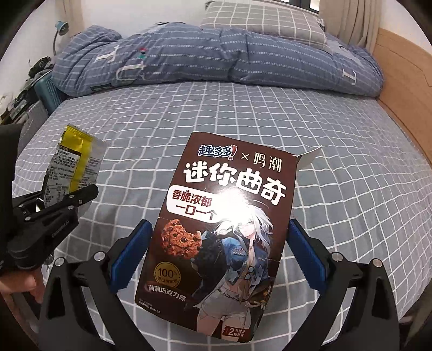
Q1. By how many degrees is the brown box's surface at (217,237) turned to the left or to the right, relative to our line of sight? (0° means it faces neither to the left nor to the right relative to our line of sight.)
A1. left by 1°

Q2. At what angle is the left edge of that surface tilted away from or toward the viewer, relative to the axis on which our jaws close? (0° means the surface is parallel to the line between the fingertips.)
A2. away by 1°

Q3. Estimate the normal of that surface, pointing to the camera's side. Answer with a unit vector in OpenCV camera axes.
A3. (-0.03, -0.40, -0.92)

